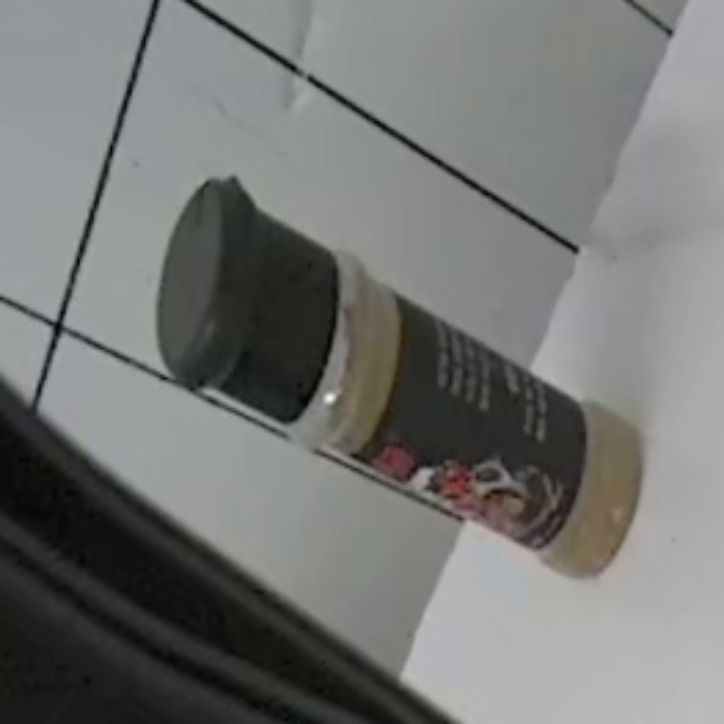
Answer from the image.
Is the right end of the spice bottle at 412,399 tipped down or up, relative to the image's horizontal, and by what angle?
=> 28 degrees down
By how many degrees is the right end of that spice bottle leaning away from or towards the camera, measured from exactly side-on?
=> 19 degrees away
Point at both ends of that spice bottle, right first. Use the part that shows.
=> 632,519 and 165,266
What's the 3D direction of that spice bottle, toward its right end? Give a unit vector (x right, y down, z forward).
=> [0.88, 0.36, 0.31]
